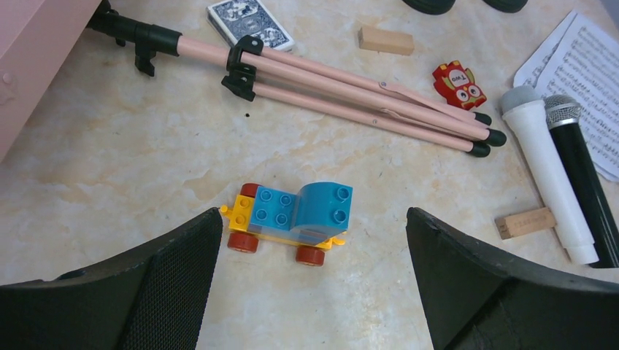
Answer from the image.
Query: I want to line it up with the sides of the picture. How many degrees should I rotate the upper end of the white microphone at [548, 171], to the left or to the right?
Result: turn it to the right by 22°
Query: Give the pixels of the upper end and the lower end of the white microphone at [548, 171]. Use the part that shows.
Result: [514, 88] and [586, 264]
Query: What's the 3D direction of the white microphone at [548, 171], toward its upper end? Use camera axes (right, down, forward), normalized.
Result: x=-0.24, y=-0.95, z=0.20
